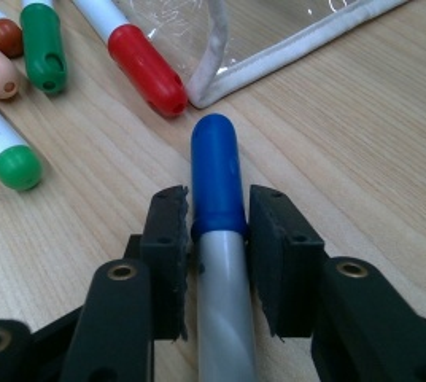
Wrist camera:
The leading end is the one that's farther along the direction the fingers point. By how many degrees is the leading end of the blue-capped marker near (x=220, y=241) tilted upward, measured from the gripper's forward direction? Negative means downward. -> 43
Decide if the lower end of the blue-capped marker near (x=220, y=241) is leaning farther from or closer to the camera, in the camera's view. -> Closer
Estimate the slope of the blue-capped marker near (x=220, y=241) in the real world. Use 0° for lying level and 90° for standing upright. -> 1 degree
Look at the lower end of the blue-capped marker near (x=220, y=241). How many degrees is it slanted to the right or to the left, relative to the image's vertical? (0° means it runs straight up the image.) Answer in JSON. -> {"direction": "right", "degrees": 3}
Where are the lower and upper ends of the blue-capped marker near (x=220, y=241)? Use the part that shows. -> (x=228, y=381) and (x=212, y=115)
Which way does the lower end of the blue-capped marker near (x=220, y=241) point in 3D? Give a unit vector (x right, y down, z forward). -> [0.05, 0.86, -0.50]
